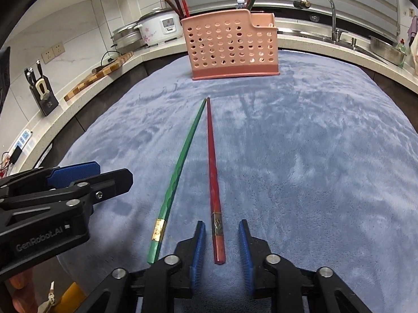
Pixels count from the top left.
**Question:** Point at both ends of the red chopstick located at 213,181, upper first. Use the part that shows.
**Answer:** 208,97 and 220,264

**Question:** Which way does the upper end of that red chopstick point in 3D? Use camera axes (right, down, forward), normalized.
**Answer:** x=-0.04, y=-0.70, z=0.71

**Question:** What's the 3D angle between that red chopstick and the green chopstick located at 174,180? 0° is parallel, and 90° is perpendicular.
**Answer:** 12°

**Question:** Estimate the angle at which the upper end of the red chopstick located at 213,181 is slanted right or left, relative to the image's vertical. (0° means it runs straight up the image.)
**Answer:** 4° left

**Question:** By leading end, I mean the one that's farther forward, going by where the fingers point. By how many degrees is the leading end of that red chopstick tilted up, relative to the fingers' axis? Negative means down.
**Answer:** 39

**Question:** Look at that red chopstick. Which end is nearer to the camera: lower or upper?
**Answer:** lower

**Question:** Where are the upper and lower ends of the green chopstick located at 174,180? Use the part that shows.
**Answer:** 206,98 and 151,264

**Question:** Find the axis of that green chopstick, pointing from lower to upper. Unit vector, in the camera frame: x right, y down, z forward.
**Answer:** x=0.17, y=-0.72, z=0.67

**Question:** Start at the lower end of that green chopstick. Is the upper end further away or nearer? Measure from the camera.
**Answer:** further away

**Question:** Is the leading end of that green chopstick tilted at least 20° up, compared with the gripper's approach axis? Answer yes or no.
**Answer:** yes

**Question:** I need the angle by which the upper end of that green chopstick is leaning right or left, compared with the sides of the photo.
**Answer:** 18° right

